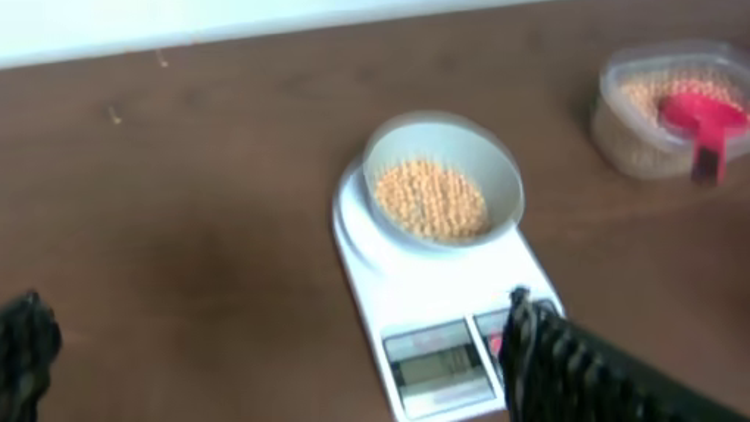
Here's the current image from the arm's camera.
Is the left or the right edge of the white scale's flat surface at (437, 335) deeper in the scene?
right
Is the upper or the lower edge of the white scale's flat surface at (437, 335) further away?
upper
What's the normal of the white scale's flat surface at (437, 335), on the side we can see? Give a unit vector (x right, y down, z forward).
(0.22, -0.45, -0.87)
